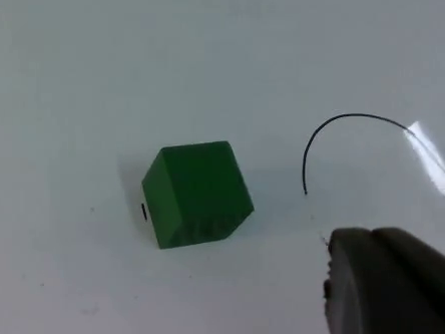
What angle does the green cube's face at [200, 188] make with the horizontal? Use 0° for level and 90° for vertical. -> 4°
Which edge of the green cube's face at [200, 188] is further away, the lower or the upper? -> Upper
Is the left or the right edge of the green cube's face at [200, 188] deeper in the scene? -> Right
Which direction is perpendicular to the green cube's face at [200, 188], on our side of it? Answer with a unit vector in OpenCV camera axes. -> (0.32, -0.46, -0.83)
